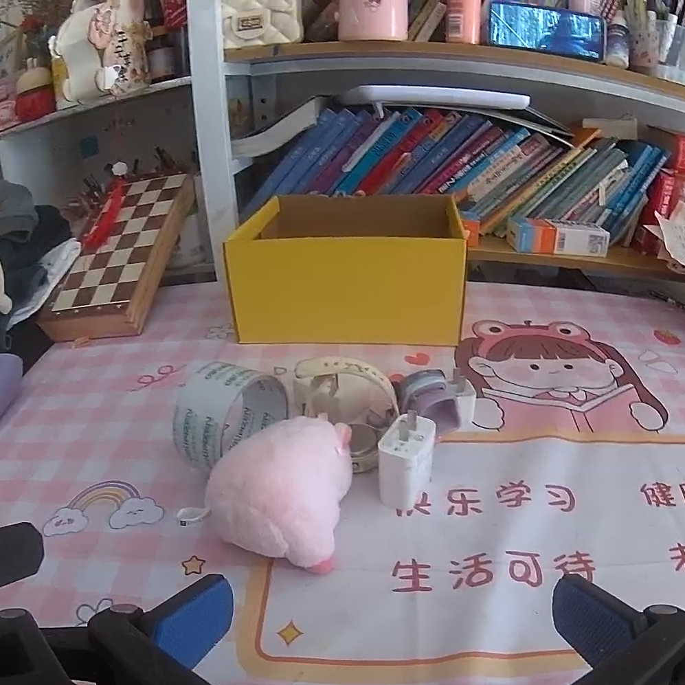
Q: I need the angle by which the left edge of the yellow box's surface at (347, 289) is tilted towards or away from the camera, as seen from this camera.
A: 7 deg away from the camera
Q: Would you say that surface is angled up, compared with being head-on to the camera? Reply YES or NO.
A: NO
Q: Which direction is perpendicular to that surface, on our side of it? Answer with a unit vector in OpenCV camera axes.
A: [-0.12, 0.50, -0.86]
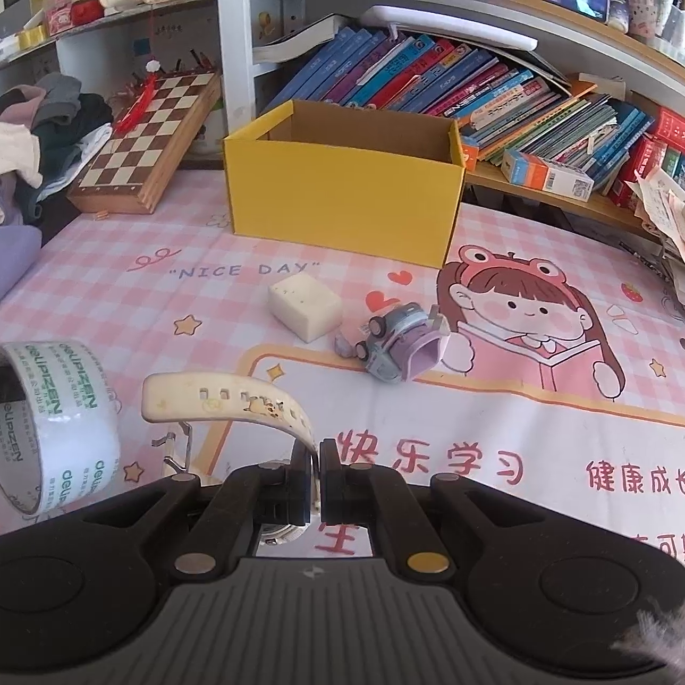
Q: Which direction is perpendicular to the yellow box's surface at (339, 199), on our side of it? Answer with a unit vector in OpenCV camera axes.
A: [-0.22, 0.72, -0.66]
